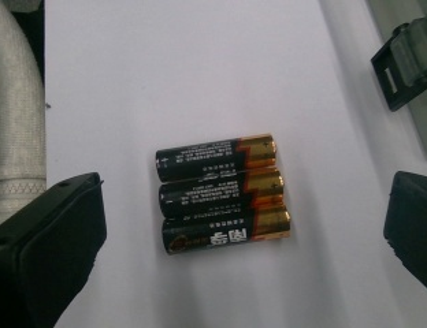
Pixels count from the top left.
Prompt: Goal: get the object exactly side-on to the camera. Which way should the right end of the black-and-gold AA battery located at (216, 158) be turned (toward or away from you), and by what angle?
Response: Turn it 1° toward me

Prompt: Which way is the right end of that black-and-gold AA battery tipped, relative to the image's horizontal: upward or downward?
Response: Up

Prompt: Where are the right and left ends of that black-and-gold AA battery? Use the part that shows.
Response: (276, 148) and (156, 168)

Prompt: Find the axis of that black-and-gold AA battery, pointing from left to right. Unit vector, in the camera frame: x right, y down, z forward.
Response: x=0.99, y=-0.17, z=0.00

